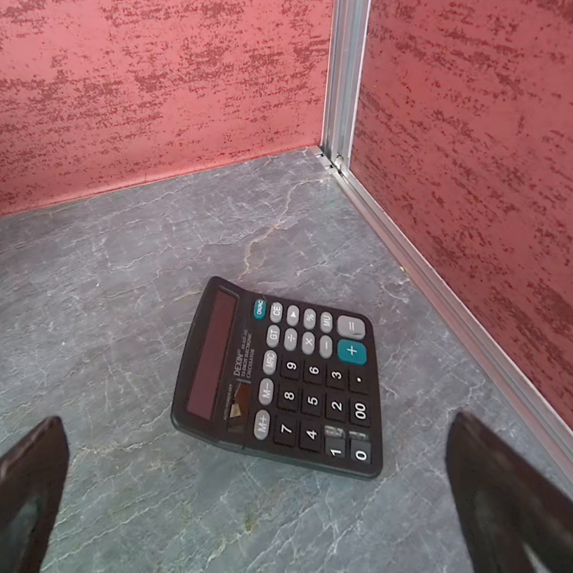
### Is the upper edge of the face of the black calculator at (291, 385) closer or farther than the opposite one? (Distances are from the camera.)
Farther.

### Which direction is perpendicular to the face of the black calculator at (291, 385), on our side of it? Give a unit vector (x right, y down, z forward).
x=0.15, y=-0.60, z=-0.78

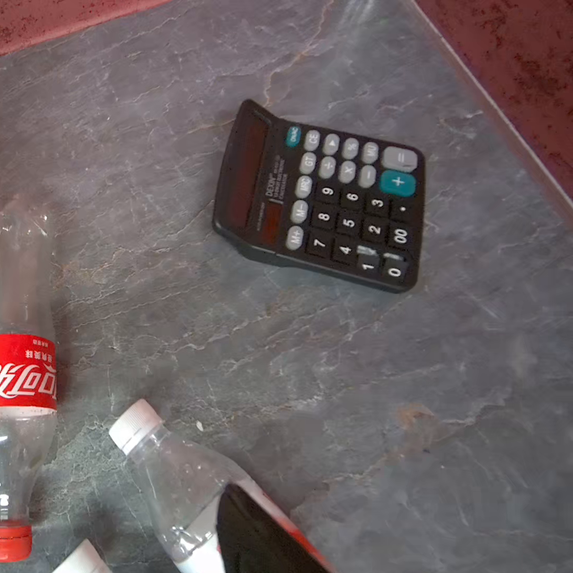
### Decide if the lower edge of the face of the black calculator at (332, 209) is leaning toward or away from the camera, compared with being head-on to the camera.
Toward the camera.

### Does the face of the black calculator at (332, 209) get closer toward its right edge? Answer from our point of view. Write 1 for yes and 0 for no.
0

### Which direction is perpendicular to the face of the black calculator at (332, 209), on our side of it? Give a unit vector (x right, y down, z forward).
x=0.41, y=-0.36, z=-0.84

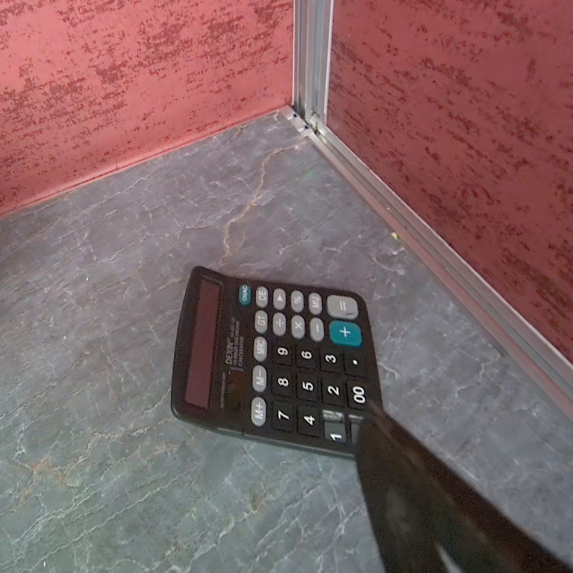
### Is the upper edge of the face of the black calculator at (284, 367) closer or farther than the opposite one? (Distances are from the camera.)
Farther.

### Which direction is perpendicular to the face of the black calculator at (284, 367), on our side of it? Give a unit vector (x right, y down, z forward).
x=0.14, y=-0.53, z=-0.84

